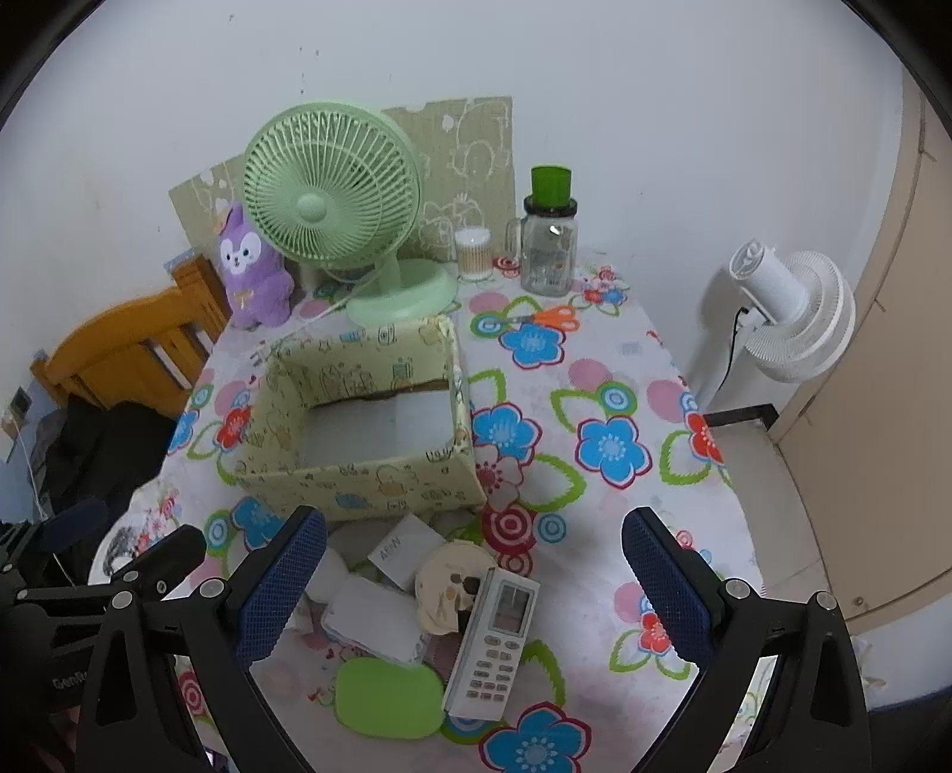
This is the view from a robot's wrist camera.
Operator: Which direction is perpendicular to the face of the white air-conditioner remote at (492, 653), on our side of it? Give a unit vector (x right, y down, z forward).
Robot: (0.43, -0.48, -0.77)
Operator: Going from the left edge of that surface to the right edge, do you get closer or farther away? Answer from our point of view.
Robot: Farther away.
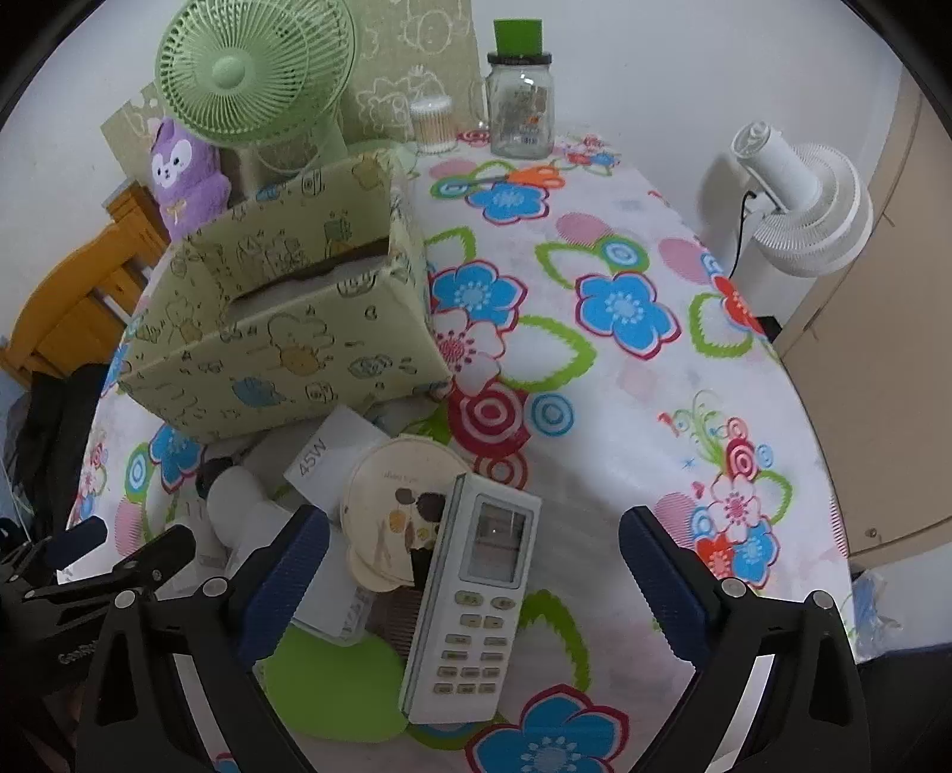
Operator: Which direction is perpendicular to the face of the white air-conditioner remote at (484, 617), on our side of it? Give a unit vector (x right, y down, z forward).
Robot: (0.42, -0.36, -0.83)
